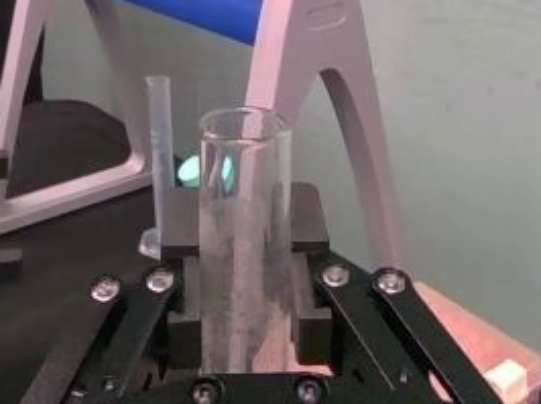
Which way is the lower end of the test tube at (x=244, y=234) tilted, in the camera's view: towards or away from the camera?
away
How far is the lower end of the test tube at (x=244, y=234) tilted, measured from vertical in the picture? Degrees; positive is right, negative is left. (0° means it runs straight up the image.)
-1
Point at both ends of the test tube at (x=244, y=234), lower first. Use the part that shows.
(x=241, y=374) and (x=247, y=108)
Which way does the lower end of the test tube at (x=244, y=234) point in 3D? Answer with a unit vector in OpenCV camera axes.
(-0.03, 0.98, 0.19)
